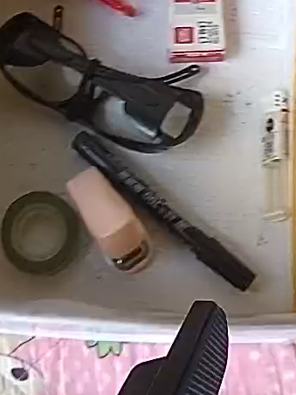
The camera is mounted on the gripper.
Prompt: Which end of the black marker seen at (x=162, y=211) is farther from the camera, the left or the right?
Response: left

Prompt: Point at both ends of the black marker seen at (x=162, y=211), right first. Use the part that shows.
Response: (x=251, y=285) and (x=76, y=135)

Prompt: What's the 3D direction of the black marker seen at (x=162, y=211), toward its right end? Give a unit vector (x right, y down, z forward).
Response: (0.75, 0.63, -0.22)

